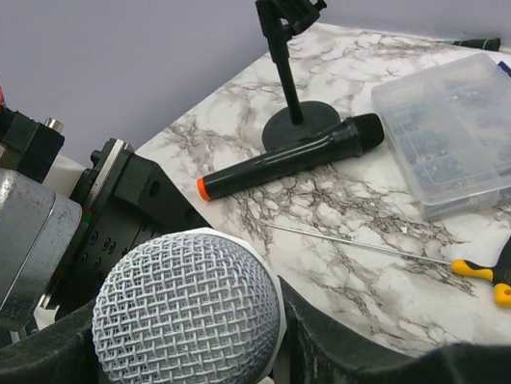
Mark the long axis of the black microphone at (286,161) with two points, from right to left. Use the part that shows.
(382,129) and (198,191)
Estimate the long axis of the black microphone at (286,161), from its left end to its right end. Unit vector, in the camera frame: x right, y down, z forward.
(0.94, -0.30, -0.18)
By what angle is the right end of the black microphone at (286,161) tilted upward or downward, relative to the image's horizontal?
19 degrees up
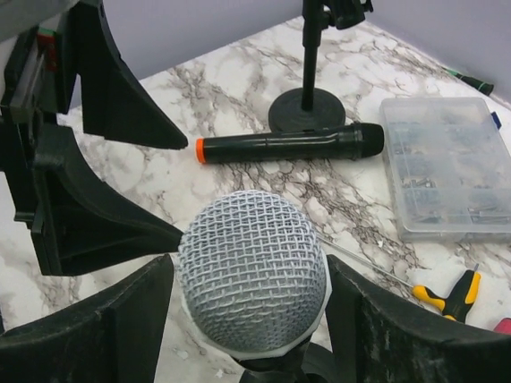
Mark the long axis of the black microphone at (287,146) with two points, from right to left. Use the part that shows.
(383,141) and (196,151)
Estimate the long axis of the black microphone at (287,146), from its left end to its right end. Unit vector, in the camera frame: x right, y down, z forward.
(0.99, -0.04, -0.12)
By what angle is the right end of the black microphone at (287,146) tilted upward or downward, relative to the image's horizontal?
3 degrees up
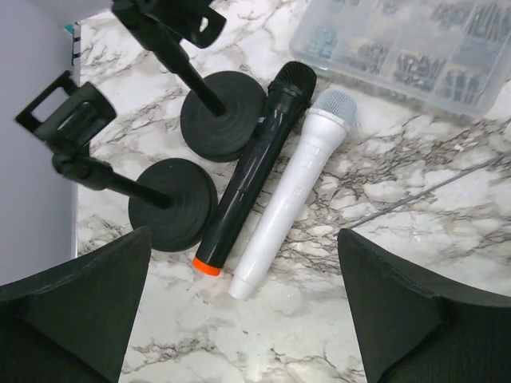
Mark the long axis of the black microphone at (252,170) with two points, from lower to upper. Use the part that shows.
(202,272) and (305,64)
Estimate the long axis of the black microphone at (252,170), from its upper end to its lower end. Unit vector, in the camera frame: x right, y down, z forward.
(-0.44, 0.90, 0.03)
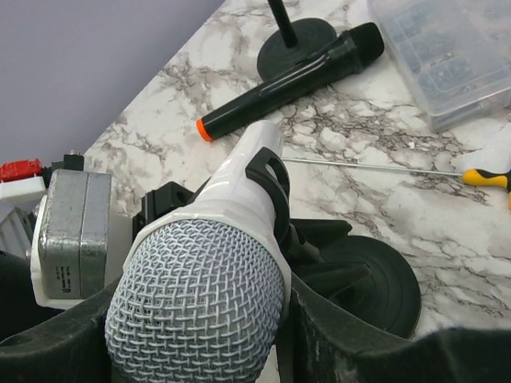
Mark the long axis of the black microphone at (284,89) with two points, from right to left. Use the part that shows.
(381,37) and (200,134)
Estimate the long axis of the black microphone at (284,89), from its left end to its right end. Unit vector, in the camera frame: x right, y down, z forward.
(0.88, -0.38, -0.28)
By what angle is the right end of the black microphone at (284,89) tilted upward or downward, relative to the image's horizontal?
28 degrees up
